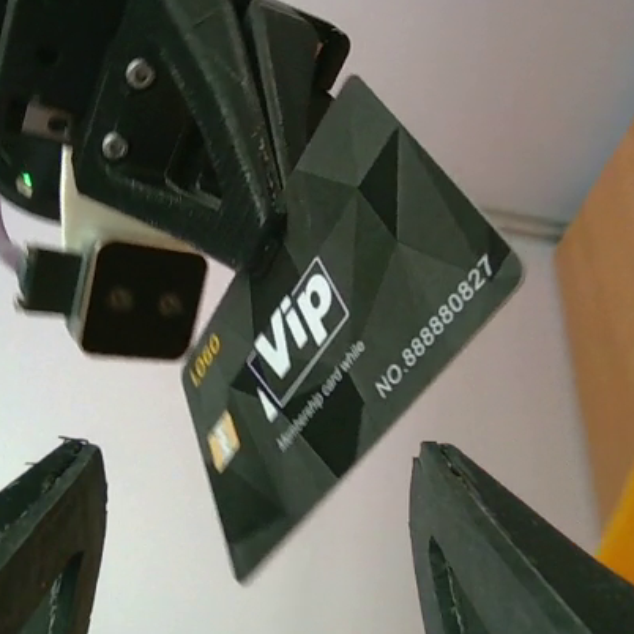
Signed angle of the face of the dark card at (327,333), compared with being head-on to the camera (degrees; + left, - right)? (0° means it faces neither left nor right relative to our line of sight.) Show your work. Normal (right, down, forward): [-0.74, -0.06, -0.67]
Result: 47
